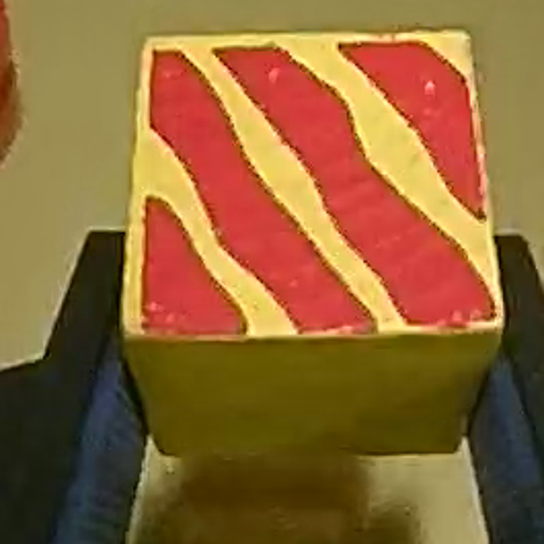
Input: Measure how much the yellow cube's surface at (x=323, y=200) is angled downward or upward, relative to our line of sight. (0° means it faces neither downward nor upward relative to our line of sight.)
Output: Upward by 28 degrees.
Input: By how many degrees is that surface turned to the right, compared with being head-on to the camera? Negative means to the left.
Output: 0
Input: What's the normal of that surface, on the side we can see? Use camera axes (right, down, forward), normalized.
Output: [-0.03, -0.42, -0.91]
